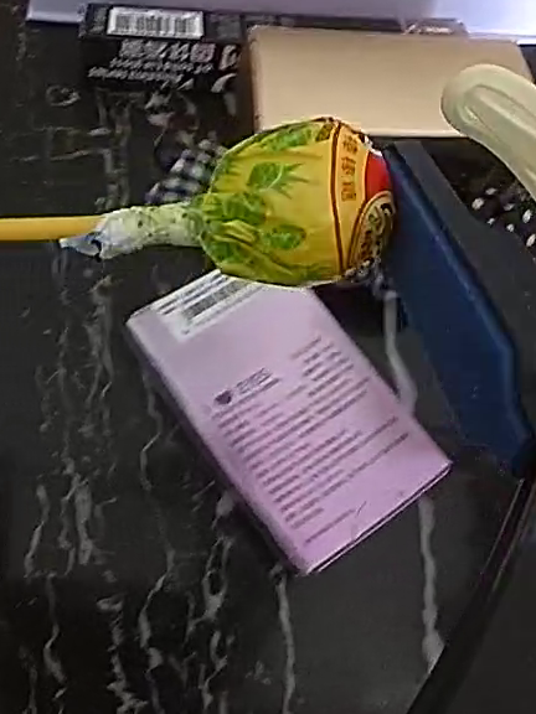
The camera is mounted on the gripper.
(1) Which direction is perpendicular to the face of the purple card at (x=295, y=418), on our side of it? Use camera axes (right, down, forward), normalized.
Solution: x=0.19, y=-0.32, z=-0.93
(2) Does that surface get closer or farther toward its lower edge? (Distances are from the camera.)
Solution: closer
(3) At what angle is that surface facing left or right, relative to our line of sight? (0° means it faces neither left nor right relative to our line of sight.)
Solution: right by 13°
